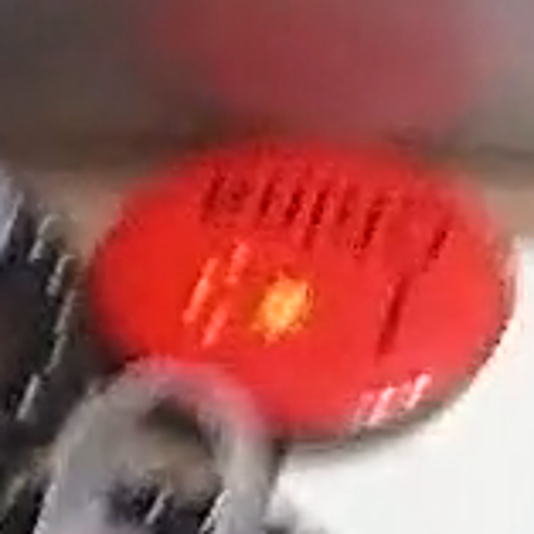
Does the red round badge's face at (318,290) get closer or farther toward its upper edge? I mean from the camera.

Farther

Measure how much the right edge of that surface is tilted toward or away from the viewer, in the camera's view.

5 deg away from the viewer

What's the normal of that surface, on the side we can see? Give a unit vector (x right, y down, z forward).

x=0.04, y=-0.75, z=-0.66

